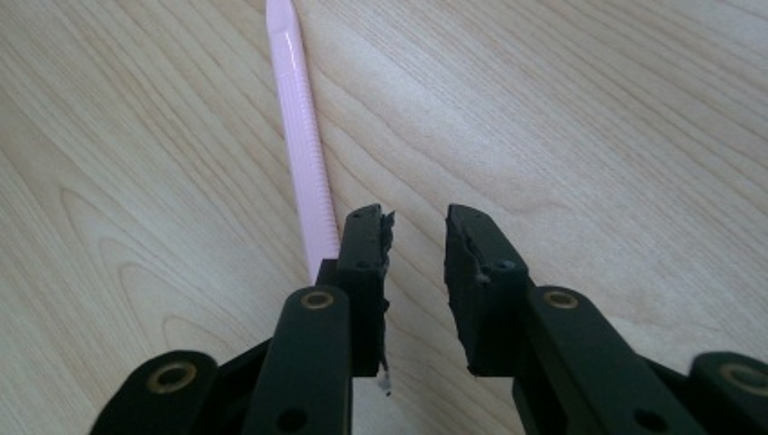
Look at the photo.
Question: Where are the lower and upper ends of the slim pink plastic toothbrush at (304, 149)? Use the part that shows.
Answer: (328, 280) and (277, 0)

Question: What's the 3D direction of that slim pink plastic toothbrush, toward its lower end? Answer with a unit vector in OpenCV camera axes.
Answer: (0.20, 0.97, -0.11)

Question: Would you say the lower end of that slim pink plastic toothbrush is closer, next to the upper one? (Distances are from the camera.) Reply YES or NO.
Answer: YES

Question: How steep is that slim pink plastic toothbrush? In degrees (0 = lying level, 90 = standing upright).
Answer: 1°

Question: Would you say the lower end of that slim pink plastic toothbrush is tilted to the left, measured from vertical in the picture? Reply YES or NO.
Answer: NO

